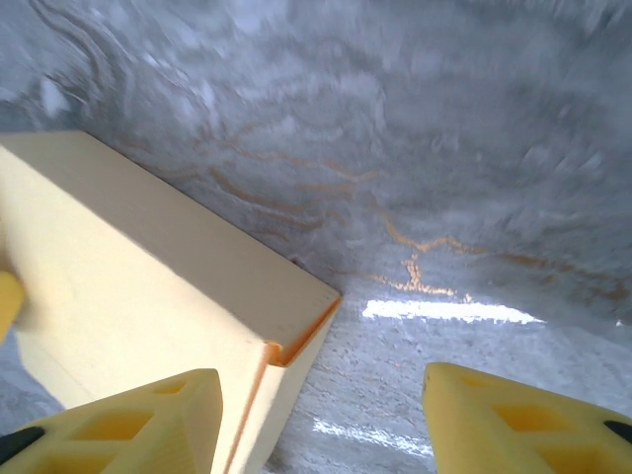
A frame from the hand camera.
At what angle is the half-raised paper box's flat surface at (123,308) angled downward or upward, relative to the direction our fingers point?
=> Upward by 5 degrees
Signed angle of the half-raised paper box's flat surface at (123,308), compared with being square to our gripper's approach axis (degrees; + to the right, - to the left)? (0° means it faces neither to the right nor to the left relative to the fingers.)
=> -30
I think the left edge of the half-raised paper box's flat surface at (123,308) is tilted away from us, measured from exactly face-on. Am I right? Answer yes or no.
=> Yes
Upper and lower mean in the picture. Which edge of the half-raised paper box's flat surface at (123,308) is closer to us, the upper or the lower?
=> The upper edge
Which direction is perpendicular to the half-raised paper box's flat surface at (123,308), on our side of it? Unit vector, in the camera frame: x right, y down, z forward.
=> [-0.50, 0.31, -0.81]
